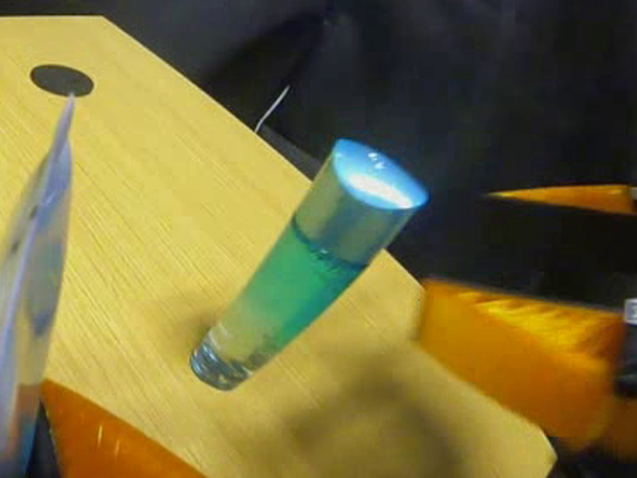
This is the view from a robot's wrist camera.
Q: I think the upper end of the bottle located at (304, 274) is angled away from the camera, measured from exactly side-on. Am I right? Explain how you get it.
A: Ends: upper (387, 157); lower (206, 383)
Axis, lower to upper (right, down, forward): (0.46, -0.68, -0.58)
Result: No.
